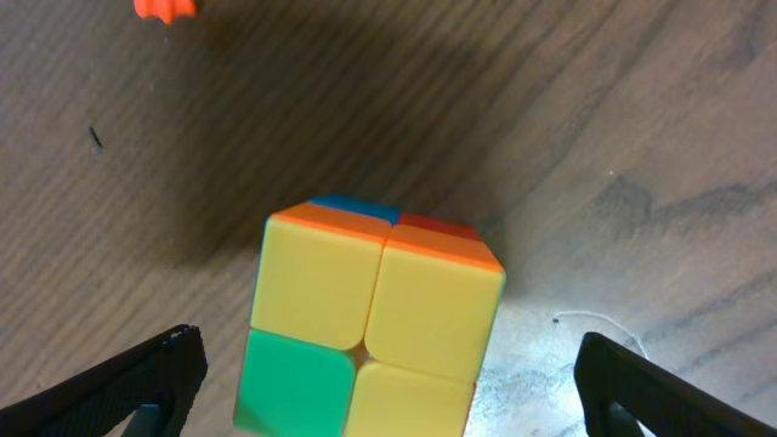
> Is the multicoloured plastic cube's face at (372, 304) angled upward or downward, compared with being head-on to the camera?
down
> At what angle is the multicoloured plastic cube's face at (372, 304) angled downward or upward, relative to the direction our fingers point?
16 degrees up
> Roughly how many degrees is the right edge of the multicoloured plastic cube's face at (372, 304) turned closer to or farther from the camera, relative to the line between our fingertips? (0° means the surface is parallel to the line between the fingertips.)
4 degrees closer
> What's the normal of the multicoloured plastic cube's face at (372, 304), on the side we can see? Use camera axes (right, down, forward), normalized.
x=-0.07, y=0.16, z=-0.99
